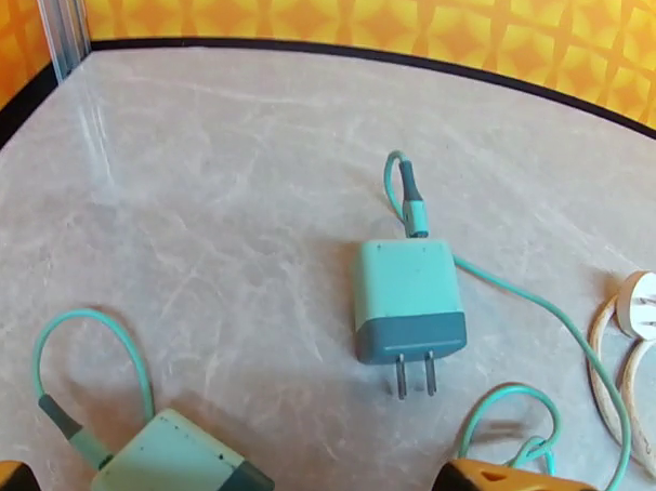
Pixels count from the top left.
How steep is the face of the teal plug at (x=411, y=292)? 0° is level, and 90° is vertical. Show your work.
Normal (right, down, forward): x=0.10, y=-0.46, z=-0.88
Up: x=0.11, y=-0.67, z=-0.73
Result: 15 deg
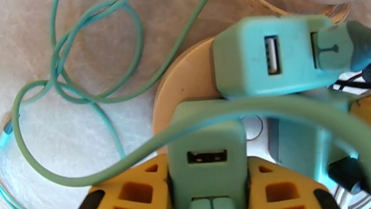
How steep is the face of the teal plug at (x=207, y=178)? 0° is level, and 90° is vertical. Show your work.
Normal (right, down, forward): x=-0.06, y=0.19, z=-0.98
Up: x=0.01, y=0.30, z=-0.95
Result: 7 deg
